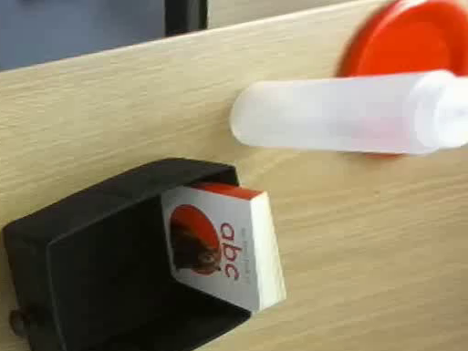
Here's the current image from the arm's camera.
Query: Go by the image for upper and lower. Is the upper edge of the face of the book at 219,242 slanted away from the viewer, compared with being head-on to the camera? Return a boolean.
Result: false
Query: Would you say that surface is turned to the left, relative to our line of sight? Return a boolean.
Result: true
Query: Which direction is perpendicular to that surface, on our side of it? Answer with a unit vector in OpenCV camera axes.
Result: (-0.76, 0.31, -0.58)
